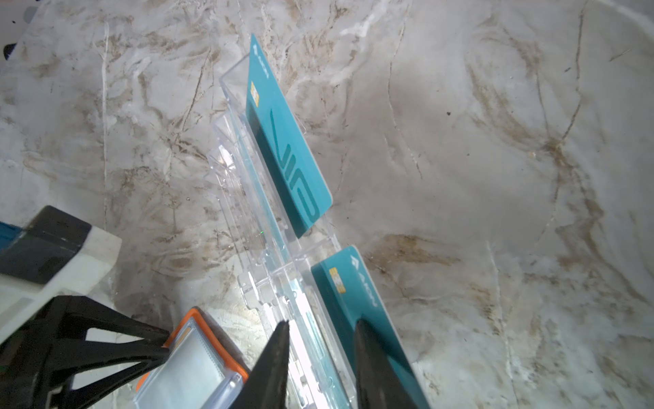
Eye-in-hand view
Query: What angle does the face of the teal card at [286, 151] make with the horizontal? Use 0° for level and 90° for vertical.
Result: 51°
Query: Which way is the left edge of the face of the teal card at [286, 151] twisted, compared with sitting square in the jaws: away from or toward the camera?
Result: Away
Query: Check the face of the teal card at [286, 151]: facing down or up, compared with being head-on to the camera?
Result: Down
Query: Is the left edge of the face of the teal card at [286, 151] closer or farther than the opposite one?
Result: Farther
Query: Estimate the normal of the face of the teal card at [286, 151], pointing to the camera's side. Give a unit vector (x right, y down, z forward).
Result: x=-0.81, y=0.30, z=-0.50
